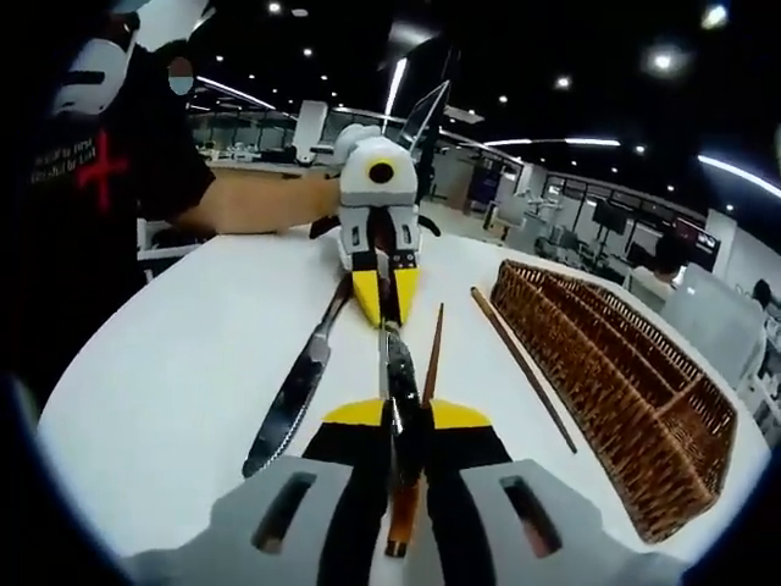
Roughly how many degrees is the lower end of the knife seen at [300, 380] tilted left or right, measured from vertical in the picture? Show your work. Ends: lower [256, 483]; upper [353, 276]
Result: 25 deg left
